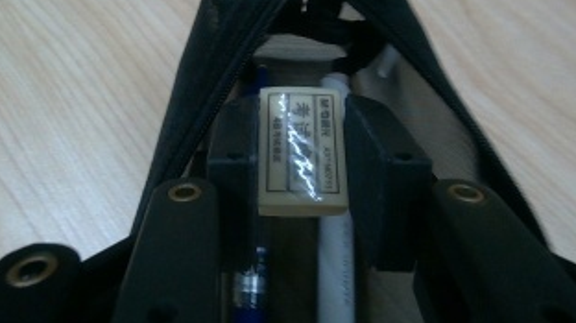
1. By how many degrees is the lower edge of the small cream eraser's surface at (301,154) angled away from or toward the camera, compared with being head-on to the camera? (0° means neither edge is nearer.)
Toward the camera by 22°.
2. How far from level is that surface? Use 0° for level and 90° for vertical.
6°.
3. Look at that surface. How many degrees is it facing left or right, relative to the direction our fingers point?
Left by 1°.
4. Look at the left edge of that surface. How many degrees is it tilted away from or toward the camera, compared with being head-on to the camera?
Toward the camera by 5°.
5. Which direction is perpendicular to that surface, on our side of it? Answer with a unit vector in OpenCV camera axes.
x=0.05, y=-0.35, z=-0.94
